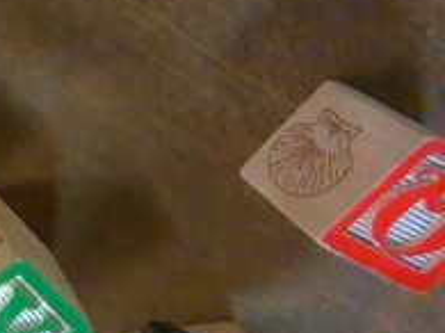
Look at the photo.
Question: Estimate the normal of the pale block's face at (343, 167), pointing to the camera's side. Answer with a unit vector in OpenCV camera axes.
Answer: (-0.66, -0.38, -0.65)

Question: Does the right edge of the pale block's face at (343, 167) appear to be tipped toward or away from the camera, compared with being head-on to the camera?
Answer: toward

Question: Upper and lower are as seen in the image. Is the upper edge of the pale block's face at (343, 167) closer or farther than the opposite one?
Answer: farther

